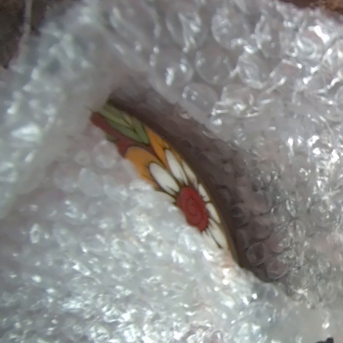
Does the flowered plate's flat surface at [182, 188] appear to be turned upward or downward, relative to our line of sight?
downward
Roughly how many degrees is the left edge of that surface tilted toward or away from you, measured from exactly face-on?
44 degrees away from me
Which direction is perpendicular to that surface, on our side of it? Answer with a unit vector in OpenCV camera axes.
x=-0.70, y=0.19, z=-0.69
